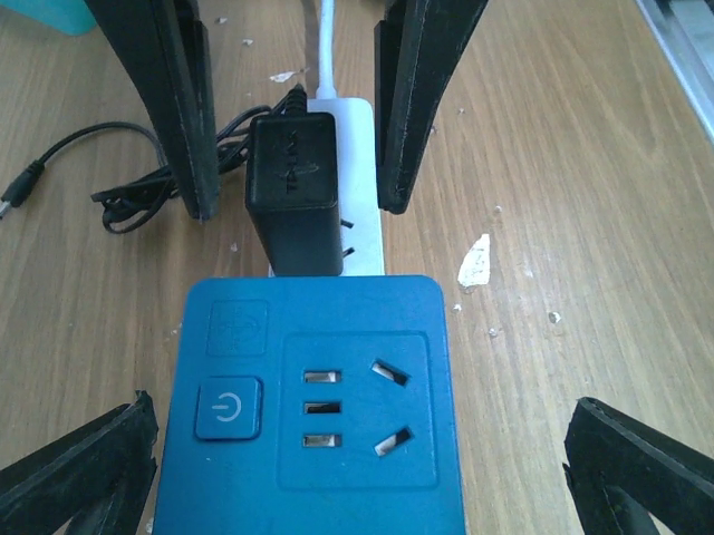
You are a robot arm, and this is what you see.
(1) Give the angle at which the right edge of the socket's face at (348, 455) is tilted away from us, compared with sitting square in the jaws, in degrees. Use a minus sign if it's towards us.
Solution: 1
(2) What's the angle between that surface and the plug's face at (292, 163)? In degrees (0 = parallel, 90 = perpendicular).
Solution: 2 degrees.
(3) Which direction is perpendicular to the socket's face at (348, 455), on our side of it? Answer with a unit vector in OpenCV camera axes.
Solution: (0.00, -0.42, -0.91)
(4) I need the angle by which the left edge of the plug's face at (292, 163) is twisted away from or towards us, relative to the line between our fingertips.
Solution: 2 degrees towards us.
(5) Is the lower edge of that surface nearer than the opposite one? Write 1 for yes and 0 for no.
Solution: 1
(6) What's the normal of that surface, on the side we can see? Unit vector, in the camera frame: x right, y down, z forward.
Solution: (0.03, -0.42, -0.91)
